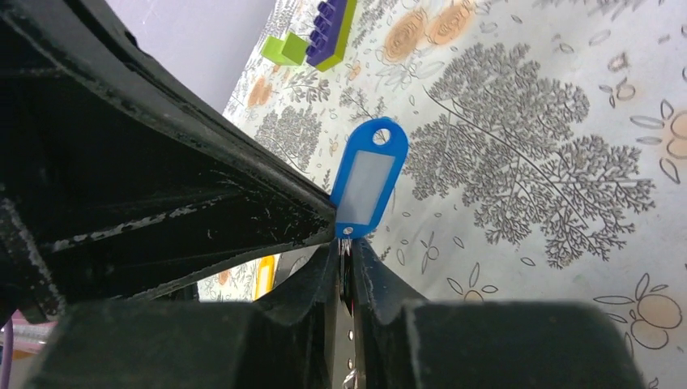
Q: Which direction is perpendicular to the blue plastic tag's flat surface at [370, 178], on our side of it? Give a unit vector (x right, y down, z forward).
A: x=0.16, y=0.52, z=-0.84
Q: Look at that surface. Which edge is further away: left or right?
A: Right.
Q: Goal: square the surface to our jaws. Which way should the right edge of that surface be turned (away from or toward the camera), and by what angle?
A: Turn it 10° toward the camera.
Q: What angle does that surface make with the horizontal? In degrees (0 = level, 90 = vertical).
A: 78°.
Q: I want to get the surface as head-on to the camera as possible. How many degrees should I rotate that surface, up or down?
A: Turn it 30° up.
